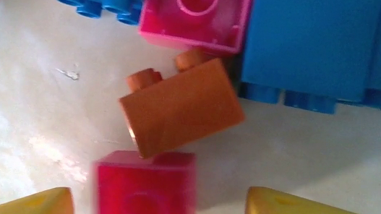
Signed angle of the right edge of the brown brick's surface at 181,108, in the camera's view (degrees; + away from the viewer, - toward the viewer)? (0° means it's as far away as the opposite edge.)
-3

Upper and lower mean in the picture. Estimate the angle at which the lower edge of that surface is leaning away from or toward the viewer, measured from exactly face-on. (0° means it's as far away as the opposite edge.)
4° away.

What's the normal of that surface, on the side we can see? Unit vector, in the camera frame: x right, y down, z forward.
(-0.03, 0.06, -1.00)

